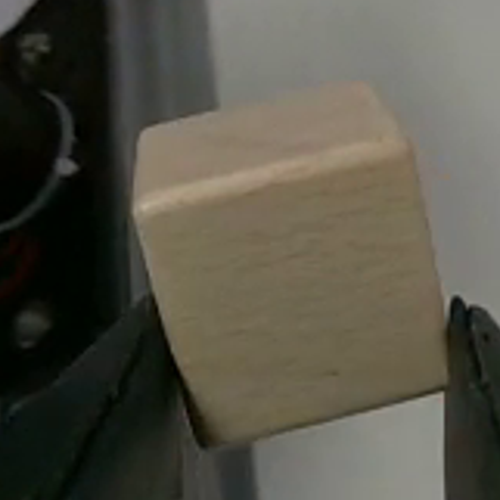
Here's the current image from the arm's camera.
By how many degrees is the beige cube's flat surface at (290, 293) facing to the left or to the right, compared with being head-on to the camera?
6 deg right
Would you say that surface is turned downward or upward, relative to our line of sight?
down
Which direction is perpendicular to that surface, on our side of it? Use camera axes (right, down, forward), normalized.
[0.06, 0.41, -0.91]
